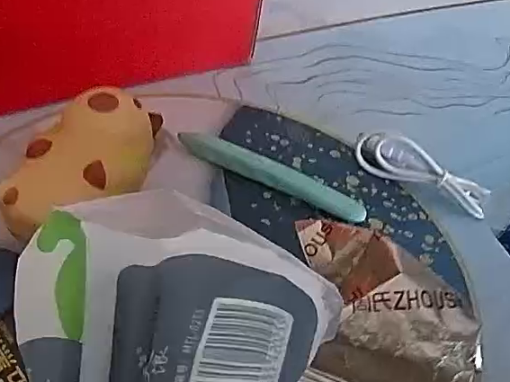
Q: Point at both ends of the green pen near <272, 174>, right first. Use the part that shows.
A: <367, 216> and <177, 134>
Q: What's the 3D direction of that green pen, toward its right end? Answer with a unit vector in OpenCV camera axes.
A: [0.89, 0.39, -0.24]
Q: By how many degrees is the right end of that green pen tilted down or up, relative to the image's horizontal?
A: 23° down
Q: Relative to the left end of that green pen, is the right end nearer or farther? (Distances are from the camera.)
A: nearer
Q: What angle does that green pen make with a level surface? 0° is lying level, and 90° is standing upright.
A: 1°
